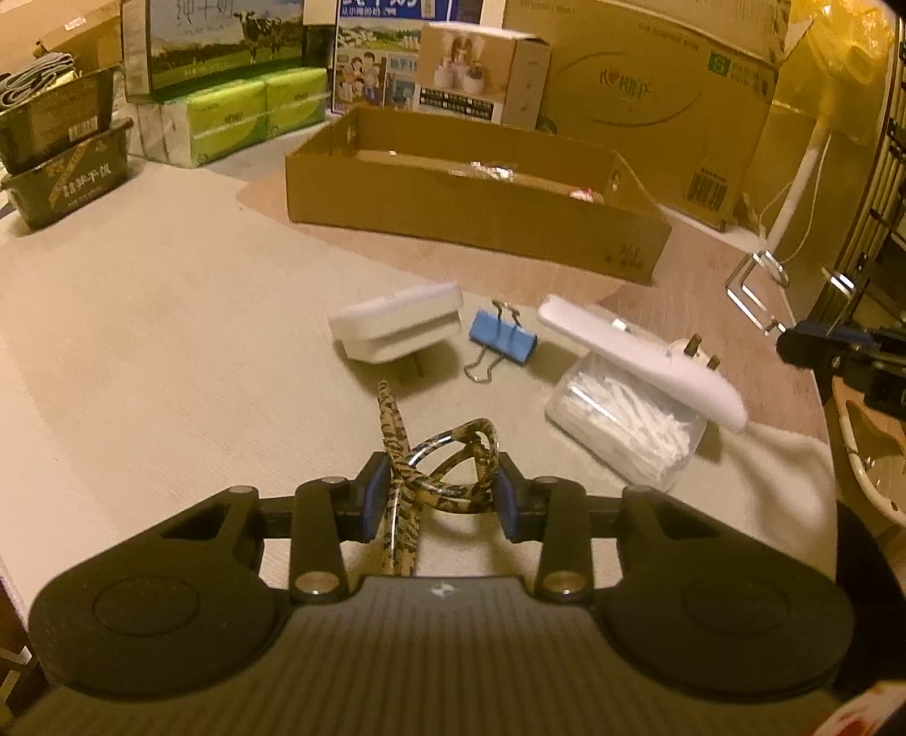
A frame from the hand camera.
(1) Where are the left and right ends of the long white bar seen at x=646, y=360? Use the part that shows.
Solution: x=540, y=304 and x=748, y=420
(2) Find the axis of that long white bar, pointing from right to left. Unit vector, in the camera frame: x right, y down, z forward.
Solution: (-0.83, -0.47, 0.29)
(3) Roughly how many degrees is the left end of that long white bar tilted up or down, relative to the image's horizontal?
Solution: 29 degrees up
